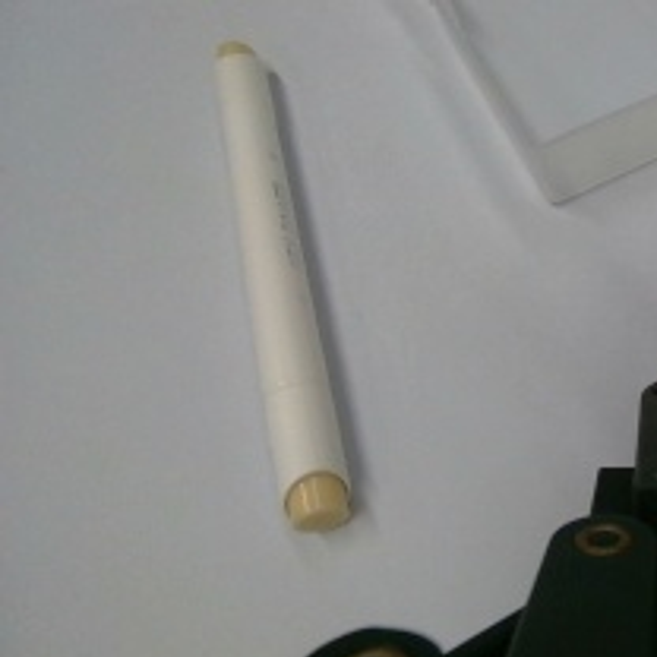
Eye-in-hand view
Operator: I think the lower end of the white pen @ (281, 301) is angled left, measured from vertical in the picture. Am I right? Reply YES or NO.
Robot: NO
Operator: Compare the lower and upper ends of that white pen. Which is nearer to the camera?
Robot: lower
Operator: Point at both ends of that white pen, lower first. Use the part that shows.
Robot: (323, 532) and (237, 43)
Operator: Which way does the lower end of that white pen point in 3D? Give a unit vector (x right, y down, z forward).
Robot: (0.14, 0.78, -0.61)
